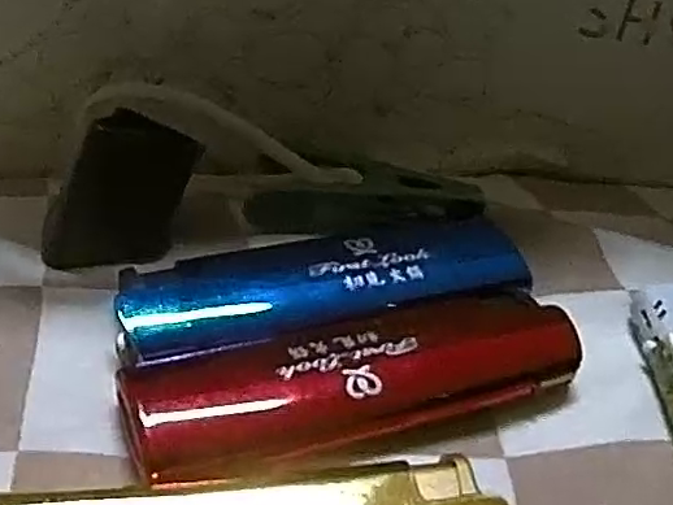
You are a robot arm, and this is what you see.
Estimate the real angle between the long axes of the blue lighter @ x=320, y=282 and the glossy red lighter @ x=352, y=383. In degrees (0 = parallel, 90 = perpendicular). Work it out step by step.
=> Ends: right x=524, y=242; left x=115, y=322
Axis, left to right (right, down, forward): [0.90, -0.17, 0.40]
Other ends: right x=575, y=325; left x=126, y=435
Other axis, left to right: [0.90, -0.16, 0.41]
Result: 0 deg
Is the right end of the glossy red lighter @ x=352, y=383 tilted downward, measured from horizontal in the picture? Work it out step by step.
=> Ends: right x=575, y=325; left x=126, y=435
Result: no
